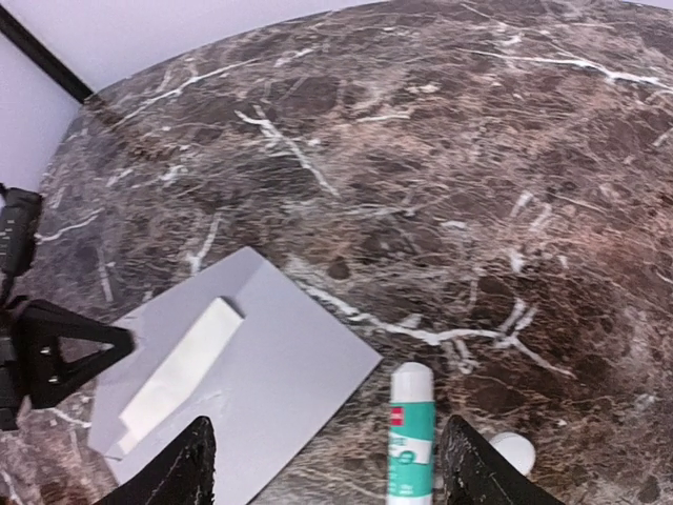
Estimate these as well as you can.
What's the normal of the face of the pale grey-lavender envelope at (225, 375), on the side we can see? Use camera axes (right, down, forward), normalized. x=-0.30, y=-0.38, z=-0.87
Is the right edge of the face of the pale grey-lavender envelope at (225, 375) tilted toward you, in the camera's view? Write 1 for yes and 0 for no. 1
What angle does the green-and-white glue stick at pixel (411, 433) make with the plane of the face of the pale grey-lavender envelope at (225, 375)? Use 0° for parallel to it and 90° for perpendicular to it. 2°.
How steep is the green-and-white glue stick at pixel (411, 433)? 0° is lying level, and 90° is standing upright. 2°.
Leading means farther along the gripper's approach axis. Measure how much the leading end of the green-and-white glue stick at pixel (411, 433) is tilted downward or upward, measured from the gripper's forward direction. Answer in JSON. {"direction": "up", "degrees": 39}
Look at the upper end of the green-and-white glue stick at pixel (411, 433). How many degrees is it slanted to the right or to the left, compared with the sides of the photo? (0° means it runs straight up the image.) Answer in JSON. {"direction": "right", "degrees": 1}
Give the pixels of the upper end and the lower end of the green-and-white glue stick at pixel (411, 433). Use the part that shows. (411, 362) and (409, 504)
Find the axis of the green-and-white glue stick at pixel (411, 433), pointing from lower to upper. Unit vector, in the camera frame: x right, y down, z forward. x=0.03, y=-0.90, z=0.43
